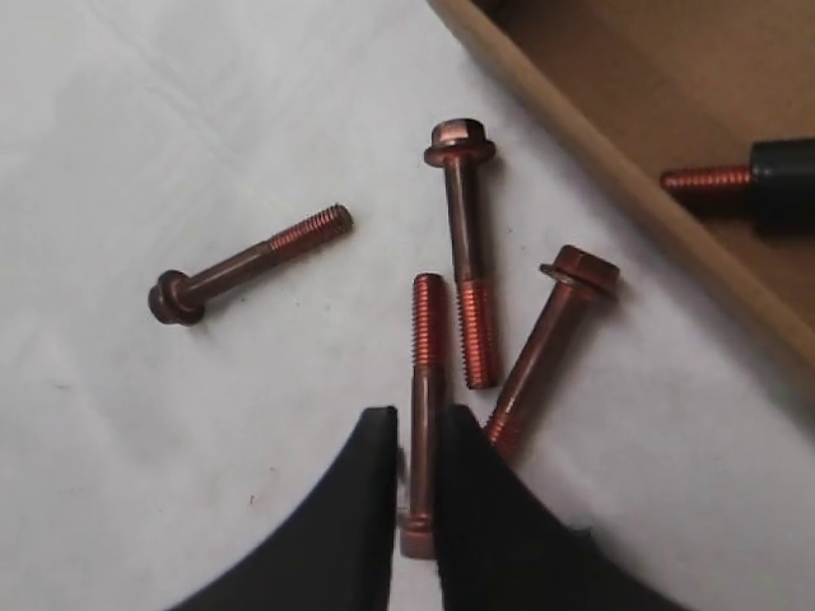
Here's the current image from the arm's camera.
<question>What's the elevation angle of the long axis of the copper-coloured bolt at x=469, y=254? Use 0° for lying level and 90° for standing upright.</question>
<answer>5°.</answer>
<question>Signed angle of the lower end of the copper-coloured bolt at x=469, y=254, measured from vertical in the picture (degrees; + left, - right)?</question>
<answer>-6</answer>
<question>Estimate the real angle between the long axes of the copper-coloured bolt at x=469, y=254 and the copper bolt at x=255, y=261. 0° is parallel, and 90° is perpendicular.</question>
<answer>74°.</answer>
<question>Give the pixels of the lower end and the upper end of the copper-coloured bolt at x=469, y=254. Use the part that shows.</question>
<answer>x=484, y=388 and x=455, y=119</answer>
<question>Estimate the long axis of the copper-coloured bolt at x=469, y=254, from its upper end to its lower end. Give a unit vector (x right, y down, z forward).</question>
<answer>x=0.10, y=0.99, z=-0.06</answer>
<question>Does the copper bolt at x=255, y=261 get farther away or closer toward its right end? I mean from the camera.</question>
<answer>Closer.</answer>
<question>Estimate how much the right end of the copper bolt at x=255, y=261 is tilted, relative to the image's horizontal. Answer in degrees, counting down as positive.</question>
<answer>-26</answer>
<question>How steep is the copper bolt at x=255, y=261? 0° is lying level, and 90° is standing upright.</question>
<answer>2°.</answer>
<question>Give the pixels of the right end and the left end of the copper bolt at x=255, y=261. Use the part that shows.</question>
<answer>x=350, y=214 and x=152, y=312</answer>
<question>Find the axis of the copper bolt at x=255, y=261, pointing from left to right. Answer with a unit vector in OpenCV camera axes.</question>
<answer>x=0.87, y=-0.38, z=-0.32</answer>
